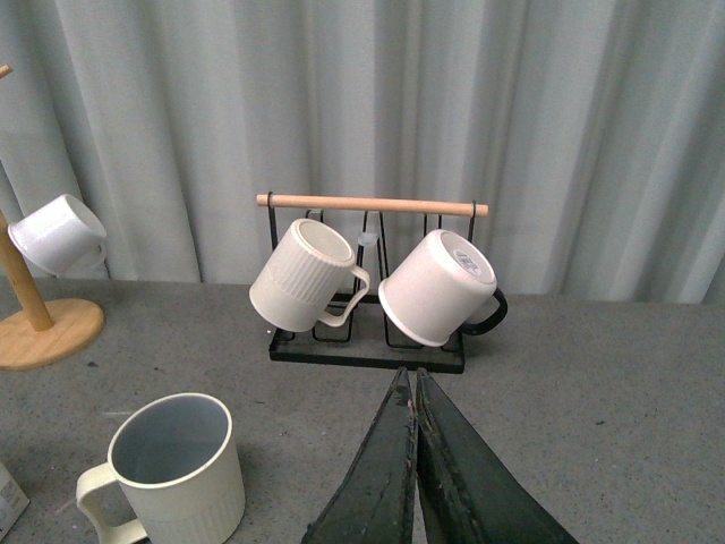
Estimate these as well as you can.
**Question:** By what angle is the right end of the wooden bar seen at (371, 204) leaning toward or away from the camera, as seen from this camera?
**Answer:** 6° toward

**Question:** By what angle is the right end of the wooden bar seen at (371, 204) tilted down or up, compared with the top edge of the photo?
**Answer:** 3° down

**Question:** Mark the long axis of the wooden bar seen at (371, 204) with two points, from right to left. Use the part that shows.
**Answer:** (487, 210) and (256, 199)

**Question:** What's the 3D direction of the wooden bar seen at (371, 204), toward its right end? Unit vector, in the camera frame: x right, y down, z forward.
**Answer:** [0.99, 0.06, -0.11]

